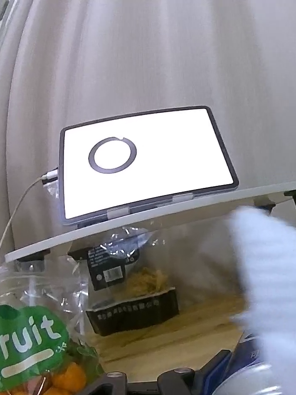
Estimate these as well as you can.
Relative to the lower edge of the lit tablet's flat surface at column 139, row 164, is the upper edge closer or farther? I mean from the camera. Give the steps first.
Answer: Normal (right, down, forward): (-0.01, -0.57, -0.82)
Result: farther
